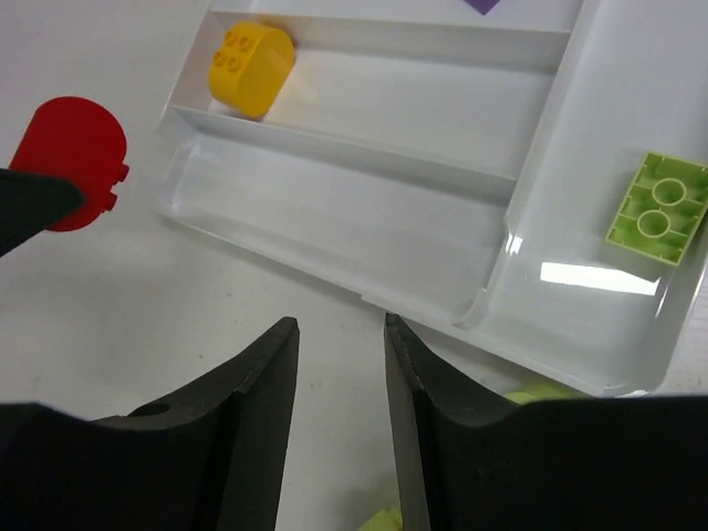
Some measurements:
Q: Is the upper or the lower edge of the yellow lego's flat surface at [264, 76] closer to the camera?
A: upper
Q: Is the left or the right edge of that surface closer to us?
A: left
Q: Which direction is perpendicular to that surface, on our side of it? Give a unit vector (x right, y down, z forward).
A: x=0.75, y=0.47, z=-0.47
